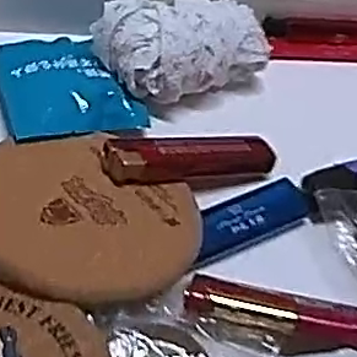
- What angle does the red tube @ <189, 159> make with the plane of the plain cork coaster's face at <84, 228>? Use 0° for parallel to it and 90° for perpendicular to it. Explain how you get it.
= Ends: right <275, 156>; left <102, 161>
Axis, left to right (right, down, forward): [0.87, -0.03, 0.50]
Other normal: [0.23, -0.72, -0.65]
Result: 6°
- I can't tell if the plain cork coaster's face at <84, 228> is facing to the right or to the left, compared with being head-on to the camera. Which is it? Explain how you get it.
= Normal (right, down, forward): [0.23, -0.72, -0.65]
Result: right
